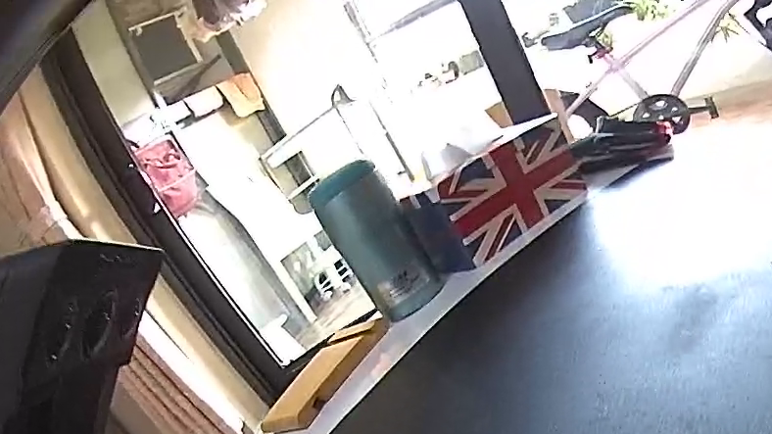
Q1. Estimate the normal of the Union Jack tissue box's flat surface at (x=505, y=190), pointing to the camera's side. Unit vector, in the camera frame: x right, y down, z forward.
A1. [0.42, -0.13, -0.90]

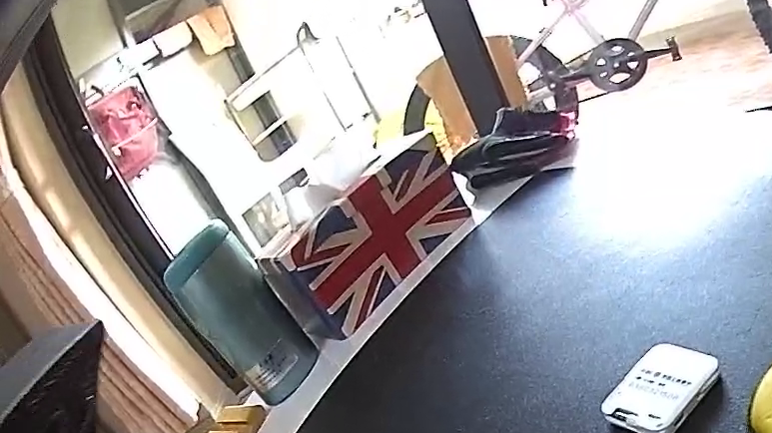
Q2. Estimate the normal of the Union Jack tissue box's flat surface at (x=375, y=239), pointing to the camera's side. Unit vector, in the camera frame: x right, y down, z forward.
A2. [0.45, -0.03, -0.89]

